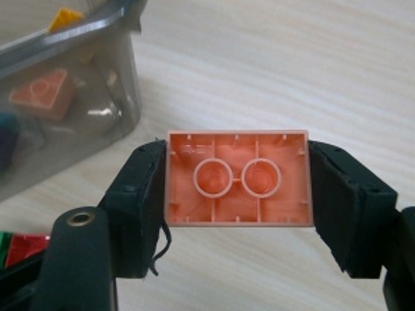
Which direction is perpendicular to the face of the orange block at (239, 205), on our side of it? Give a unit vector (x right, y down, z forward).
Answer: [-0.05, -0.20, -0.98]
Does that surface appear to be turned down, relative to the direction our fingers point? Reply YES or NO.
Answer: NO
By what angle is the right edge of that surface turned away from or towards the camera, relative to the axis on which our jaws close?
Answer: towards the camera by 3°
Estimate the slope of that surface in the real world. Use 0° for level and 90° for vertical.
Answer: 9°
